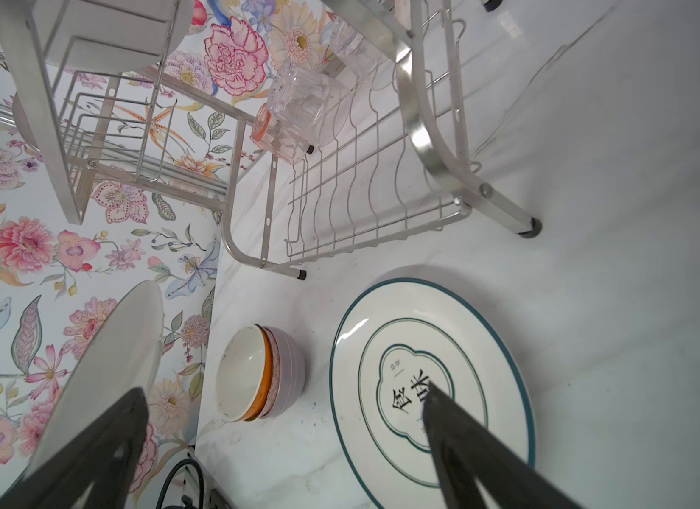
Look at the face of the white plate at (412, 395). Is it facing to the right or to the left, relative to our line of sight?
To the left.
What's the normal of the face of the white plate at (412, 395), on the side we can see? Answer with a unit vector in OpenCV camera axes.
(-0.71, -0.19, -0.68)
